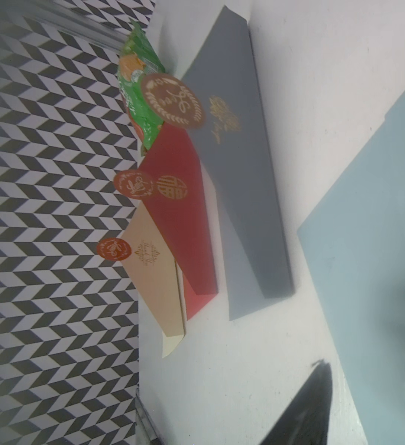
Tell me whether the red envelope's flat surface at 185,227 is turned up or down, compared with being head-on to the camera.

up

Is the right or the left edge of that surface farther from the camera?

right

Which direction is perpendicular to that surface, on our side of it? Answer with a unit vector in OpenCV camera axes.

(0.36, -0.42, -0.83)

